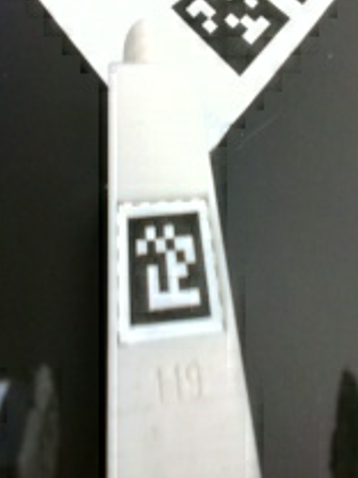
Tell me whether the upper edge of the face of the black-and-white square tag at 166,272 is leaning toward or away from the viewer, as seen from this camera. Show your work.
Normal (right, down, forward): (0.07, -0.67, -0.74)
Result: away
